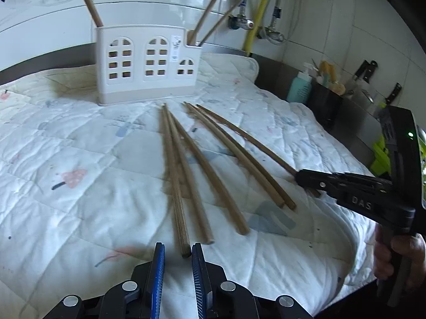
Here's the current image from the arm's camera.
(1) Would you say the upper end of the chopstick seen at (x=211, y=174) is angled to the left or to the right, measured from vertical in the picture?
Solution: left
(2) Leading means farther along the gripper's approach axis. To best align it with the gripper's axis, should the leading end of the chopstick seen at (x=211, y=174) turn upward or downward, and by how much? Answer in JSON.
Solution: {"turn": "down", "degrees": 36}
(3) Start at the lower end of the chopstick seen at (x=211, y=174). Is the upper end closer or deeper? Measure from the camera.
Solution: deeper
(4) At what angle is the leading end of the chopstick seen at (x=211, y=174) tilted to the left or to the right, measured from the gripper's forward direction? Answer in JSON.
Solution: {"direction": "left", "degrees": 22}
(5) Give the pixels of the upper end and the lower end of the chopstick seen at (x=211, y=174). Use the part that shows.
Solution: (x=172, y=117) and (x=247, y=234)
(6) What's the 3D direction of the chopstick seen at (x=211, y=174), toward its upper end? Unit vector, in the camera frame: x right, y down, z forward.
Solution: [-0.43, -0.61, 0.66]
